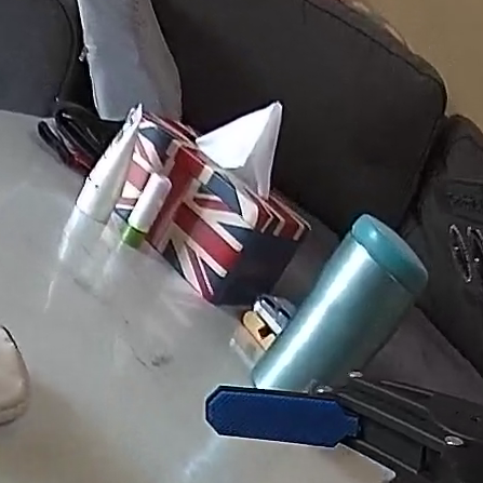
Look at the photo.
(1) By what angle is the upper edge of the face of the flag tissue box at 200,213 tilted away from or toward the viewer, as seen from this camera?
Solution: 4 deg away from the viewer
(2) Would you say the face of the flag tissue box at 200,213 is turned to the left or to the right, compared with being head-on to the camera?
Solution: To the left
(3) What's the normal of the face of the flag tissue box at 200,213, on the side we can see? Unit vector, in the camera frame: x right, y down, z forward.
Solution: (-0.46, -0.03, -0.89)
